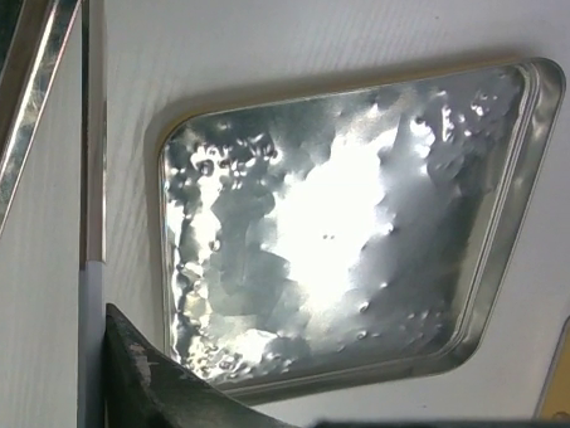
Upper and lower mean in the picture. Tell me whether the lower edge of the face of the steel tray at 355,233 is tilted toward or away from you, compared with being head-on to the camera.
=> away
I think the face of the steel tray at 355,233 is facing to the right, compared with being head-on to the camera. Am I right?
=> yes
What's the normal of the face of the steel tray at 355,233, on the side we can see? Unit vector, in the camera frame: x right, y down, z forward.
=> (0.43, 0.44, -0.79)
